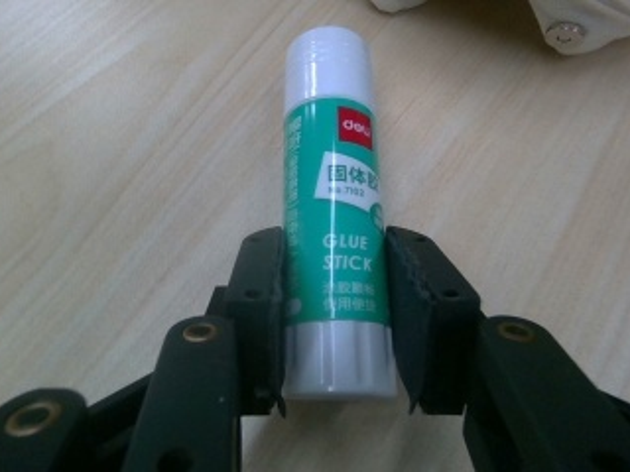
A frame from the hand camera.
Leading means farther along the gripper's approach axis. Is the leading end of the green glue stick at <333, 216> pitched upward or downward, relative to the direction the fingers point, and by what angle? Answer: 51° upward
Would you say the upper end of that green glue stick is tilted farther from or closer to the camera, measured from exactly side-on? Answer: farther from the camera
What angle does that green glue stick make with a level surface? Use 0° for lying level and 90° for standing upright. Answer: 1°
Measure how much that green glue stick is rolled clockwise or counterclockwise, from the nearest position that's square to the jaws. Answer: 0°
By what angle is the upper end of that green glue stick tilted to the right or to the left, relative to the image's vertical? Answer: 2° to the left
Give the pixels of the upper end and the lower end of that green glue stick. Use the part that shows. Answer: <325, 27> and <340, 398>
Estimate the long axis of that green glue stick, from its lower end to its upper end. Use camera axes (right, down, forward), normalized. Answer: [-0.02, -0.93, 0.37]
